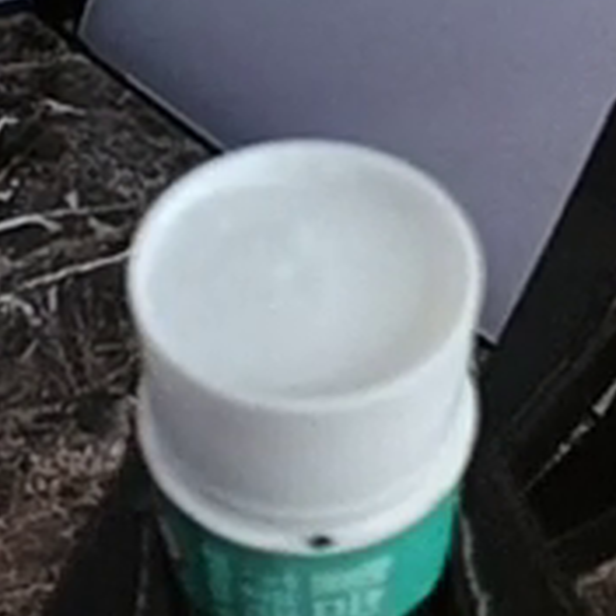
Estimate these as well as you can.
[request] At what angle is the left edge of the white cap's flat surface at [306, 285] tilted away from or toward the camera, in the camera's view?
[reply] 0°.
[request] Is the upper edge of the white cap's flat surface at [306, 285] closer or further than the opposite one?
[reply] Further.
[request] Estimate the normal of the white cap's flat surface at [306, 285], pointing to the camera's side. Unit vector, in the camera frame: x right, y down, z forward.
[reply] (0.00, -0.50, -0.87)
